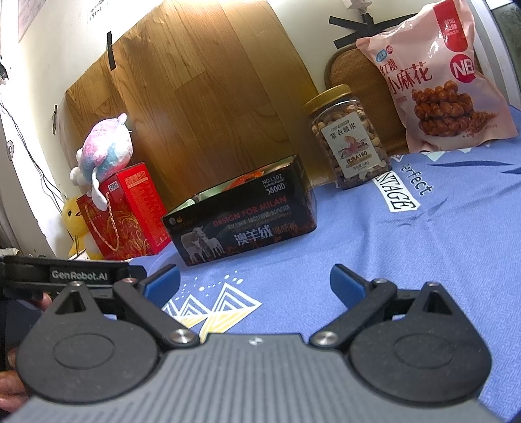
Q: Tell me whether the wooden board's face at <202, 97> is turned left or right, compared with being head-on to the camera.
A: left
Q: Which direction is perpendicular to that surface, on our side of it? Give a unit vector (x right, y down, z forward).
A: [-0.23, 0.43, -0.87]
